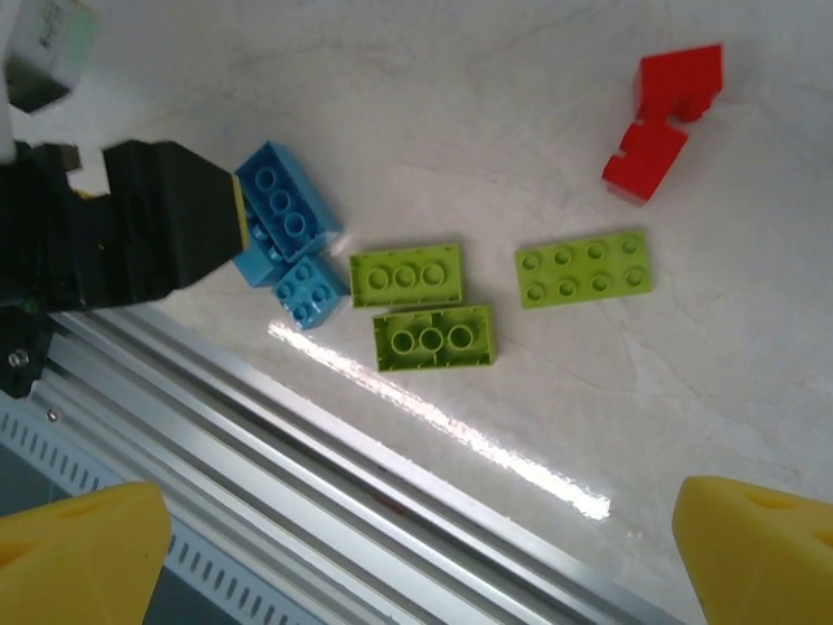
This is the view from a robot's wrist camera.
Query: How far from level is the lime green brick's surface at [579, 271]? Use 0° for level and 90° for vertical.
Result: 2 degrees
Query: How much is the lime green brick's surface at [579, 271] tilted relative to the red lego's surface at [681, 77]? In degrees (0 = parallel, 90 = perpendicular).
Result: 4 degrees
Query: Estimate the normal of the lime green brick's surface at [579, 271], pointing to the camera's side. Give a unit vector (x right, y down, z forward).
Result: x=-0.30, y=0.07, z=-0.95
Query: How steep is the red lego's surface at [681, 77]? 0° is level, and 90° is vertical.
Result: 3 degrees
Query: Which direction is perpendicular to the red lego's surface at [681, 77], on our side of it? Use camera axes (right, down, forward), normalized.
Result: x=-0.29, y=0.13, z=-0.95
